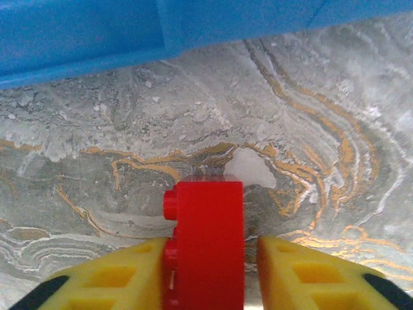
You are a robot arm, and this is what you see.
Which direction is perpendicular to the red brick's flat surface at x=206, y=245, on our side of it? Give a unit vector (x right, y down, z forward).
(-0.03, -0.08, -1.00)

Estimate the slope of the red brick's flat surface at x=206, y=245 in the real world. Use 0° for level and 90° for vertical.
4°.

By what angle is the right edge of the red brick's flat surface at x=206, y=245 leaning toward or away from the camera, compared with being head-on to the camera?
Toward the camera by 2°.

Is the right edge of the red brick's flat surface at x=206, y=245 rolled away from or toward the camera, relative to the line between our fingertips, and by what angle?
0°.

